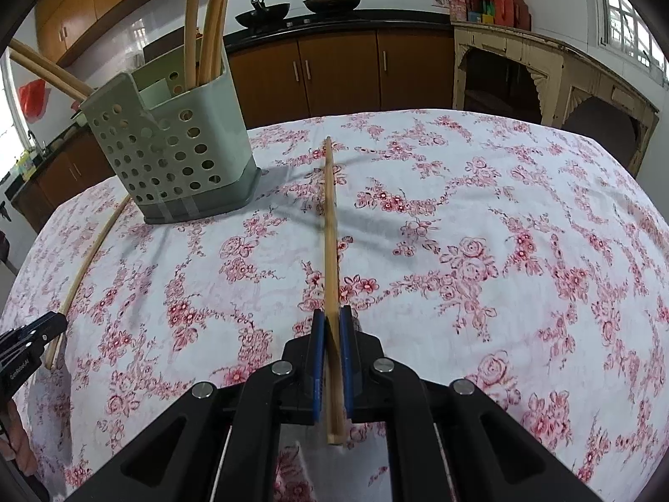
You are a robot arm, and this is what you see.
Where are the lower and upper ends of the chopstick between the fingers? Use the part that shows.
[335, 444] and [328, 136]
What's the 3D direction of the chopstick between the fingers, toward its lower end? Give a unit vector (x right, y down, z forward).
x=0.03, y=0.74, z=-0.67
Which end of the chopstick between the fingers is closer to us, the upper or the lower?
lower
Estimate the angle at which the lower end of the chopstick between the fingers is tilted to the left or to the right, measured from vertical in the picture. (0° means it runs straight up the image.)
1° right
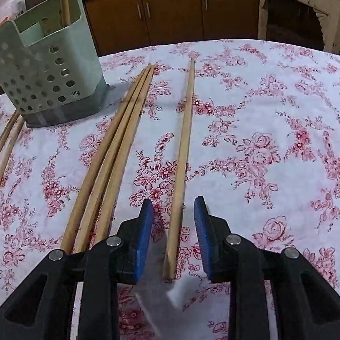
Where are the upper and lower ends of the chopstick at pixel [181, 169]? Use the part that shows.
[193, 59] and [167, 279]
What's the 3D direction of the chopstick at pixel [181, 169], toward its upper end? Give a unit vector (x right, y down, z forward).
x=0.13, y=-0.84, z=0.53
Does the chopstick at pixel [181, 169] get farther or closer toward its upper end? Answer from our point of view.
farther
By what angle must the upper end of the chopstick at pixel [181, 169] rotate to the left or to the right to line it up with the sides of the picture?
turn it 7° left
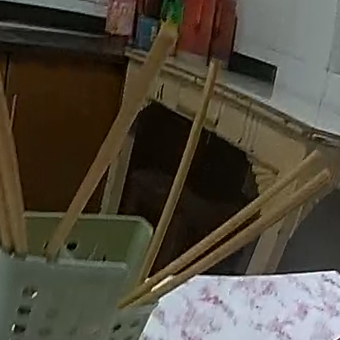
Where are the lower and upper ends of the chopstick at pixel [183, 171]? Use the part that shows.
[140, 279] and [216, 59]
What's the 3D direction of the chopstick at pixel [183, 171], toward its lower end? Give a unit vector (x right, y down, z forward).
x=-0.36, y=0.92, z=-0.14
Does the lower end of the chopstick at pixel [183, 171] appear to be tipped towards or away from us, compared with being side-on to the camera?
towards
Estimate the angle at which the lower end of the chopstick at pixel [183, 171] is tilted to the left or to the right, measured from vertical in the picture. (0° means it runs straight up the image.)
19° left
